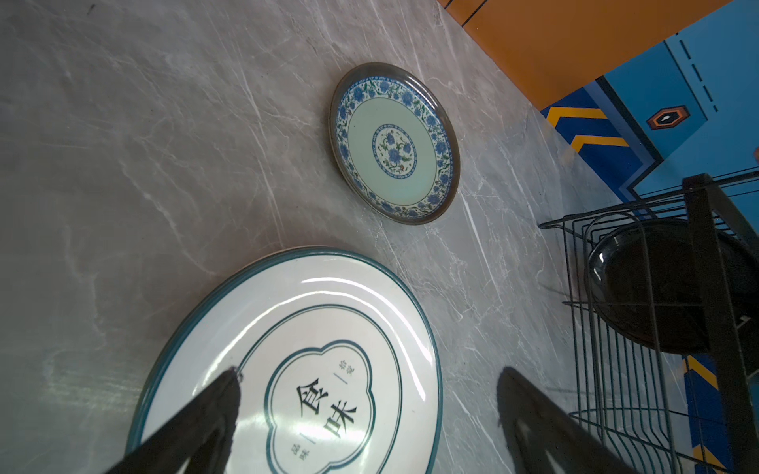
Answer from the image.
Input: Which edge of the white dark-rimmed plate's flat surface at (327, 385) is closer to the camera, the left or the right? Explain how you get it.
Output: Normal (right, down, forward): [0.52, -0.15, -0.84]
Result: Left
